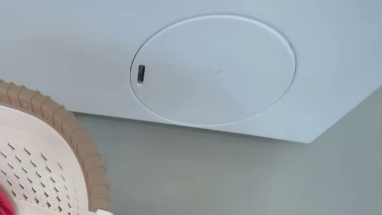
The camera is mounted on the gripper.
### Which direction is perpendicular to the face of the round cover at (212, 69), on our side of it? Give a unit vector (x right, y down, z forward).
[-0.13, 0.84, -0.53]

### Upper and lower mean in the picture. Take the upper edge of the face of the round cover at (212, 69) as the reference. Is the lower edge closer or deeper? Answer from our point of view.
Deeper

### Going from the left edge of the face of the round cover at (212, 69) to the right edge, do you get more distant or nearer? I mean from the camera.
Nearer

